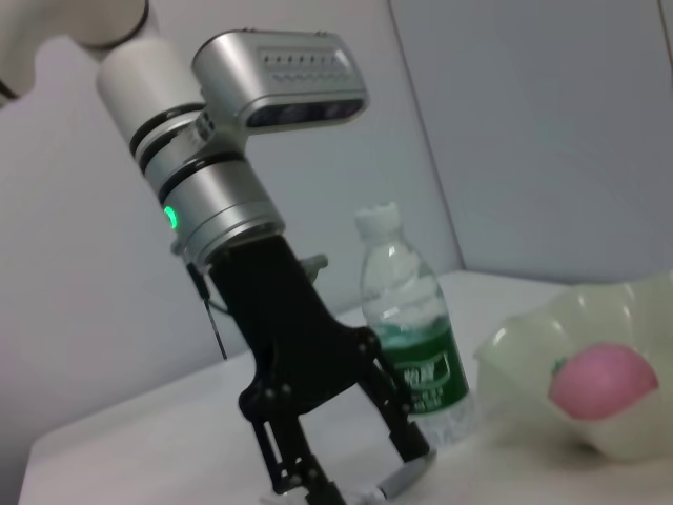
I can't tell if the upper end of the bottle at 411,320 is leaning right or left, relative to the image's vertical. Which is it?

Left

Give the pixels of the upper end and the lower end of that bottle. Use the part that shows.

370,207 and 455,440

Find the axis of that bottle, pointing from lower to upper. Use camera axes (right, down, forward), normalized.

[-0.35, -0.94, -0.01]

